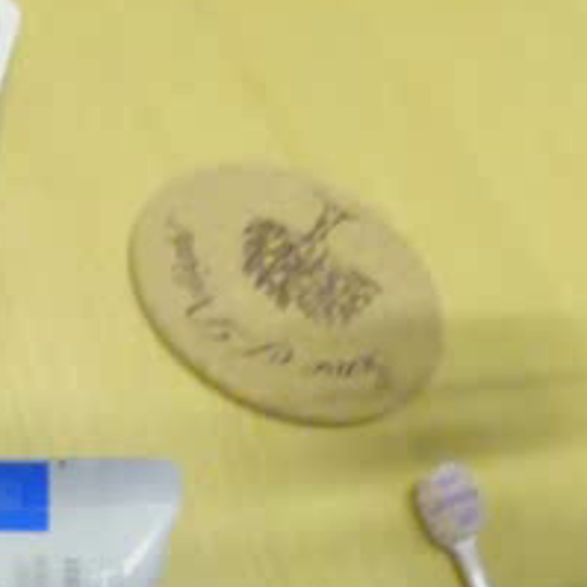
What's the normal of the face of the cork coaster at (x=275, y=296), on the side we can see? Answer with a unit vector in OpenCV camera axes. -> [0.35, -0.61, -0.71]
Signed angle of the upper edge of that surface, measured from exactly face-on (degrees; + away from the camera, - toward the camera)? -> 40
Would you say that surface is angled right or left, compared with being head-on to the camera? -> Right
